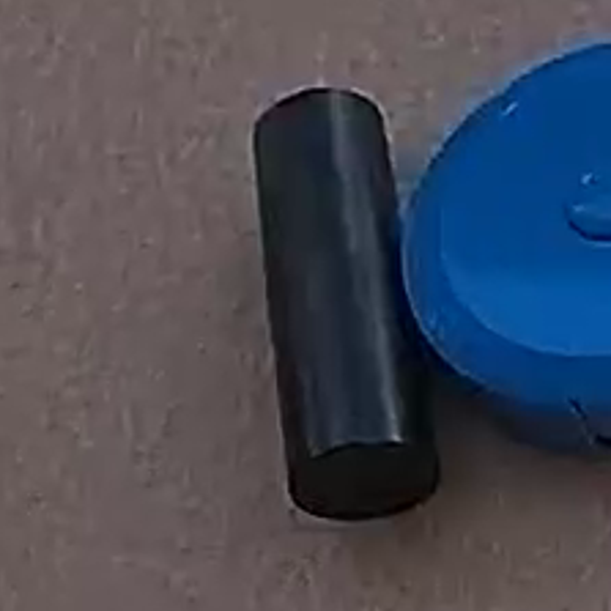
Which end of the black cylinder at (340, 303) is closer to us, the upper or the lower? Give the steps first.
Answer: Ends: lower (366, 522); upper (317, 85)
Axis, upper to lower (right, down, forward): x=0.09, y=0.82, z=-0.57
Result: Lower.
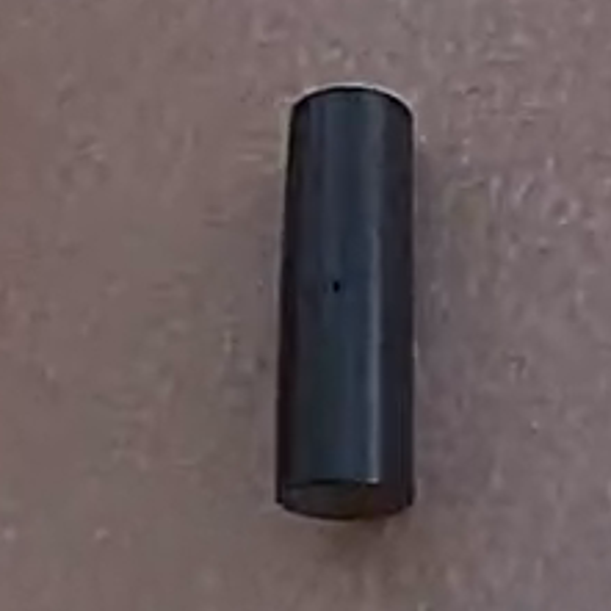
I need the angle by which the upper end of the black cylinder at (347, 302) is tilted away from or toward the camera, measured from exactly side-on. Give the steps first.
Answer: Ends: upper (353, 84); lower (346, 520)
Axis, lower to upper (right, down, forward): x=0.03, y=-0.93, z=0.36
Result: Away by 22 degrees.
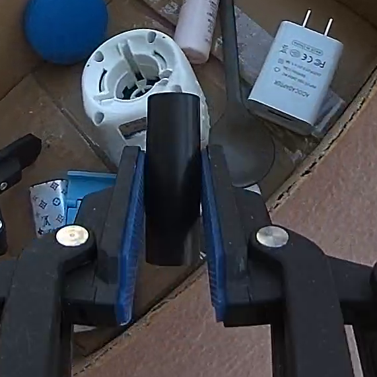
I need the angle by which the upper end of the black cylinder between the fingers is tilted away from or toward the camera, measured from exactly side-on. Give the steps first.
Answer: Ends: upper (173, 92); lower (171, 266)
Axis, lower to upper (right, down, forward): x=0.01, y=-1.00, z=0.01
Result: Away by 2 degrees.
